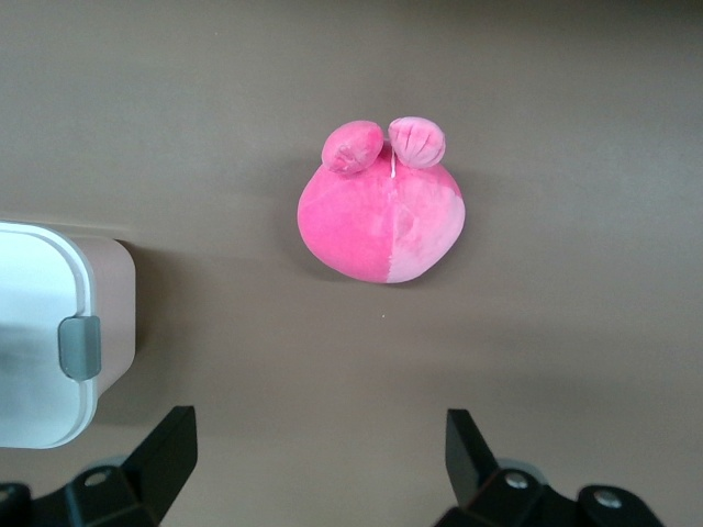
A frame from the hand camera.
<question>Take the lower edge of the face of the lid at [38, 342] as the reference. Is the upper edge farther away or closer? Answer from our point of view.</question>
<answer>closer</answer>
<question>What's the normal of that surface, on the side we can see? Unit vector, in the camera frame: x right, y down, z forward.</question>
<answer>x=0.01, y=0.13, z=-0.99</answer>
